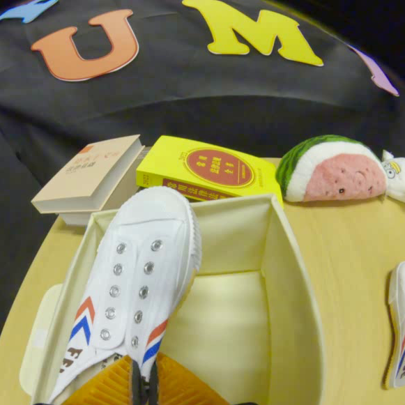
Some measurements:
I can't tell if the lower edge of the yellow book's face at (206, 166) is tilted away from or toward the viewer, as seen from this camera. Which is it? Toward
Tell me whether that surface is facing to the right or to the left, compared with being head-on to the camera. Right
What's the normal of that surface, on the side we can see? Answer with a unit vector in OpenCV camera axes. (0.20, -0.69, -0.69)
